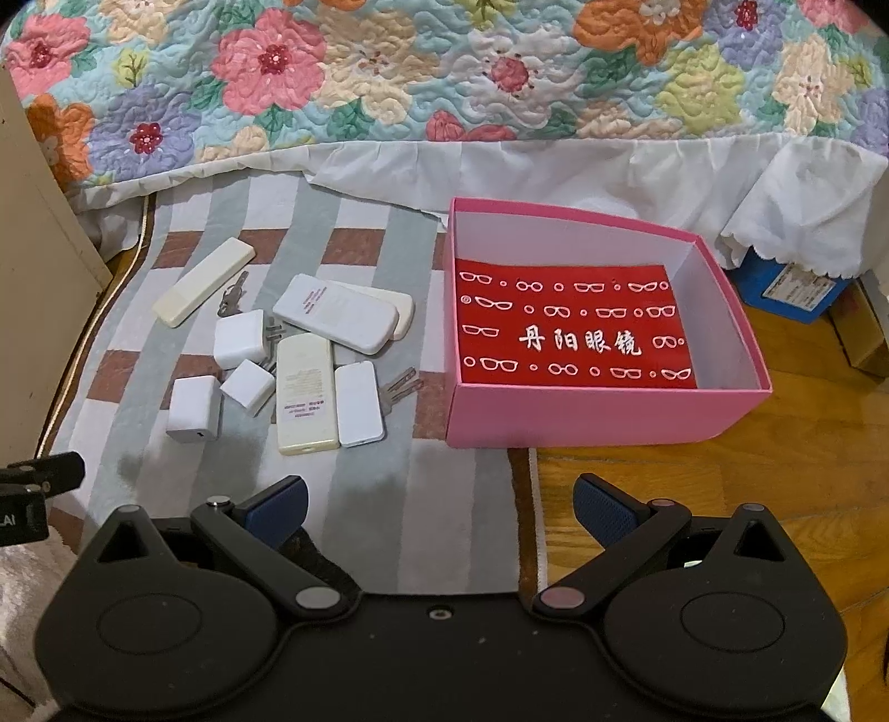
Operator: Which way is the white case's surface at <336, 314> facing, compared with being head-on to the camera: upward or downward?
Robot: Up.
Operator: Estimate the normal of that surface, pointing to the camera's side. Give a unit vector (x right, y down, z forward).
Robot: x=0.02, y=-0.45, z=-0.89
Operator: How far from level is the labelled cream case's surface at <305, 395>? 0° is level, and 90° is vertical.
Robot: 1 deg.
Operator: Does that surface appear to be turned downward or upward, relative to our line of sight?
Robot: Up.
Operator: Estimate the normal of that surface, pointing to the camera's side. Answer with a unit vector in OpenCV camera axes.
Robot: x=0.06, y=-0.53, z=-0.85
